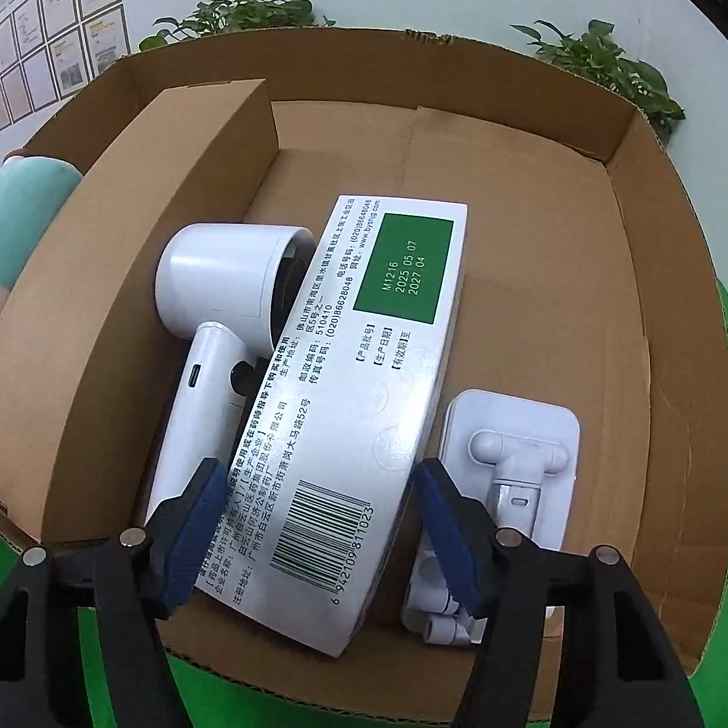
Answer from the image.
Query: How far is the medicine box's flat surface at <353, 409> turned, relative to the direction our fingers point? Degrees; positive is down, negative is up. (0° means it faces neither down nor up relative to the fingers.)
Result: -33
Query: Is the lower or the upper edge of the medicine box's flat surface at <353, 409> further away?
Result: Upper
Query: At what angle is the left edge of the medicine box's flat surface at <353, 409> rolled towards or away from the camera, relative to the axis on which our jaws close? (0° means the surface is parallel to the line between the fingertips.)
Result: 12° away
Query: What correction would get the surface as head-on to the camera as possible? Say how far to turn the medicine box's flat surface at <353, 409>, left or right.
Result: Turn it 6° right
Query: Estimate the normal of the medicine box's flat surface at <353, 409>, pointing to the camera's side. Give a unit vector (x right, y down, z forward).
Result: (-0.08, -0.32, -0.94)
